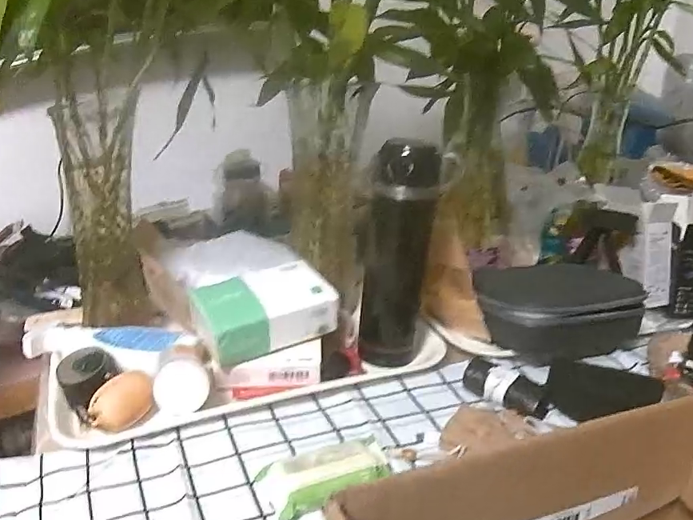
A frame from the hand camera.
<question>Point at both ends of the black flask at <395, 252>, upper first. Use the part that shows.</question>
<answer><410, 139> and <382, 365></answer>
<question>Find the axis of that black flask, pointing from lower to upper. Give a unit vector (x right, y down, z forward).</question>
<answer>x=0.06, y=-0.94, z=-0.35</answer>
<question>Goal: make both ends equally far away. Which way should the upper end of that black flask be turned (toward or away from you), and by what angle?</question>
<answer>Turn it away from me by 20 deg</answer>
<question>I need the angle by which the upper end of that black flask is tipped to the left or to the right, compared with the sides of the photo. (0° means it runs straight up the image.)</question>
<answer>To the right by 7 deg</answer>
